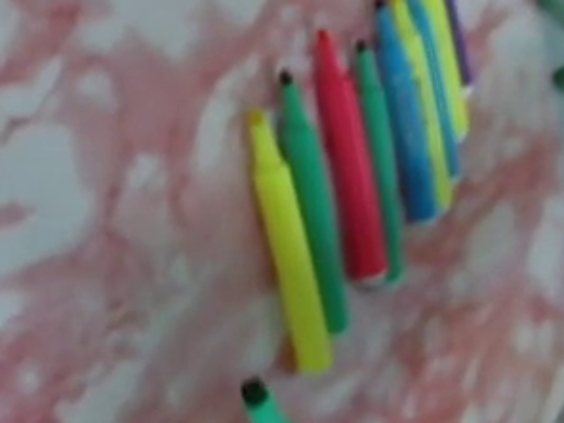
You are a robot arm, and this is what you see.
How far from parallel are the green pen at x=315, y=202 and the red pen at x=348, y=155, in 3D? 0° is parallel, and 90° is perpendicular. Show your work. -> Ends: upper x=282, y=72; lower x=342, y=332
Axis, lower to upper (right, down, forward): [-0.24, -0.95, -0.21]
Other ends: upper x=320, y=30; lower x=370, y=281
Other axis, lower to upper: [-0.21, -0.95, -0.23]
Result: 2°
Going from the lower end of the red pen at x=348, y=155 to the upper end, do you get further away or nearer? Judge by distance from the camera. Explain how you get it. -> Ends: upper x=320, y=30; lower x=370, y=281
Axis, lower to upper (right, down, forward): [-0.21, -0.95, -0.23]
Result: nearer
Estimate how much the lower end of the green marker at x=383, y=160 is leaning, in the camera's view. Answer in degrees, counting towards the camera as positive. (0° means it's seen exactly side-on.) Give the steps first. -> Ends: lower x=399, y=281; upper x=360, y=40
Axis, upper to lower (right, down, forward): [0.18, 0.97, 0.15]
Result: -7
